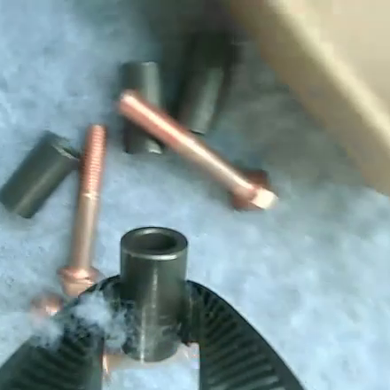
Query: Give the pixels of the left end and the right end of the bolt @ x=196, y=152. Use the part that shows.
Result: x=119, y=97 and x=272, y=205
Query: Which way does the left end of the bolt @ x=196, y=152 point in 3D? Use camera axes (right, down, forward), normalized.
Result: x=-0.77, y=-0.50, z=-0.40
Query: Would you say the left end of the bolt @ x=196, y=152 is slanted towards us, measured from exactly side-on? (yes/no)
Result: Yes.
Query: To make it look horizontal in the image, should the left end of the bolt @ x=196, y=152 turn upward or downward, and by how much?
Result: Turn it 35° down.
